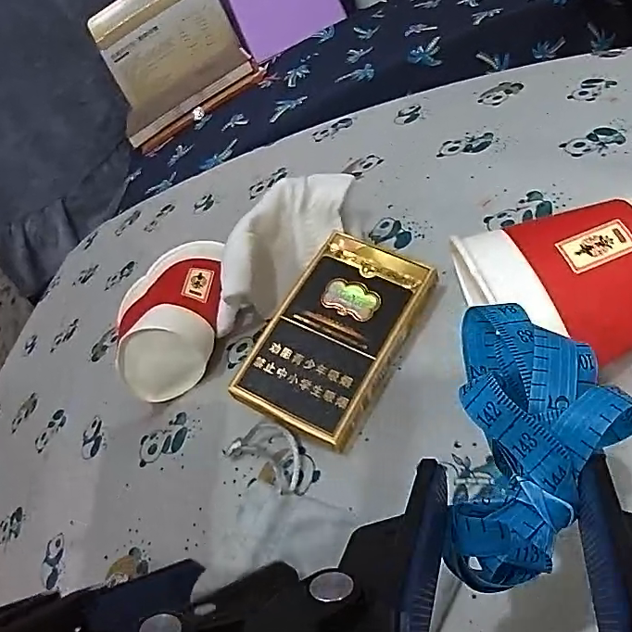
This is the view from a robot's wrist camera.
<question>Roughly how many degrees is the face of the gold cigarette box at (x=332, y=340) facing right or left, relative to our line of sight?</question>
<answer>10 degrees left</answer>
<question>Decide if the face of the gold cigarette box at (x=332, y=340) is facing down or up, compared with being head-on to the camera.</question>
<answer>up</answer>
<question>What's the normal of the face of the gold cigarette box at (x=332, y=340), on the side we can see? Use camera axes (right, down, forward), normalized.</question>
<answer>x=-0.18, y=-0.51, z=-0.84</answer>
